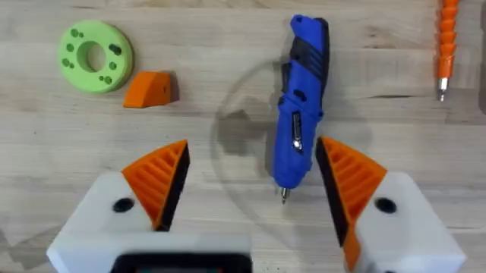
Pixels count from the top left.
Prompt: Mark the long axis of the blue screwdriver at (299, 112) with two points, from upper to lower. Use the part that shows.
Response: (314, 16) and (284, 203)

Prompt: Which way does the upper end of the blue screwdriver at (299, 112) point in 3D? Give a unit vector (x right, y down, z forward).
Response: (0.14, -0.98, -0.12)

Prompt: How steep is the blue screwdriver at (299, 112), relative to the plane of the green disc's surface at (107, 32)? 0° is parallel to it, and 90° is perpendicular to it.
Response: 3°

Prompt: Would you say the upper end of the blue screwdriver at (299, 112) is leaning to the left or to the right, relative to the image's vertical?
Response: right

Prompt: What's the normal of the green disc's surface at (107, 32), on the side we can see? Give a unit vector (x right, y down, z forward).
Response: (-0.06, 0.17, -0.98)

